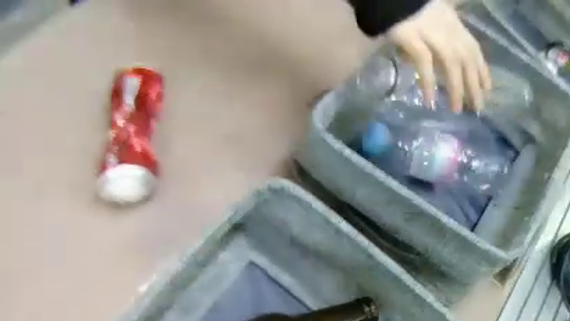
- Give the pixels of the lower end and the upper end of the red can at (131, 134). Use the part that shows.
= (126, 202) and (140, 67)
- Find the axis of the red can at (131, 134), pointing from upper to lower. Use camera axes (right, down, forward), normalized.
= x=0.10, y=0.82, z=-0.56
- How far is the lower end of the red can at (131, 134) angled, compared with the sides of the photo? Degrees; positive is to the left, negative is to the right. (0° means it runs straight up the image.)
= 6
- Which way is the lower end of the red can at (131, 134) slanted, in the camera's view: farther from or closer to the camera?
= closer to the camera
